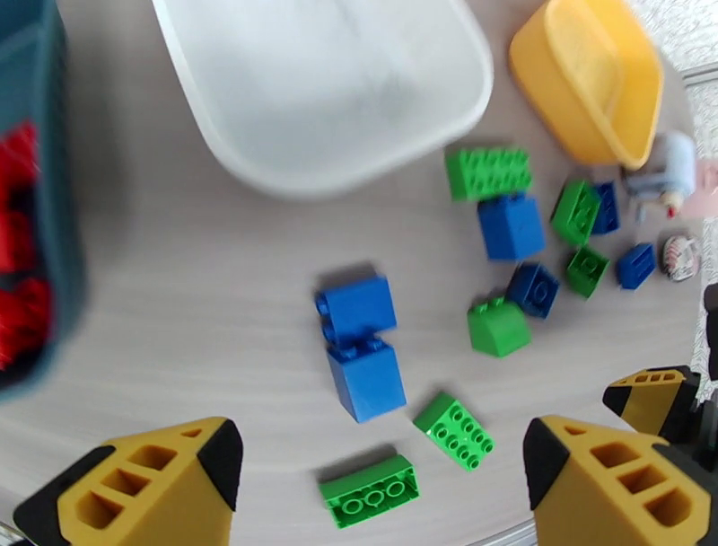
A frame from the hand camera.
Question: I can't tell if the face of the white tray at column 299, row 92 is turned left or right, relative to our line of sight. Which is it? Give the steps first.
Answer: Normal (right, down, forward): (0.35, 0.04, -0.94)
Result: right

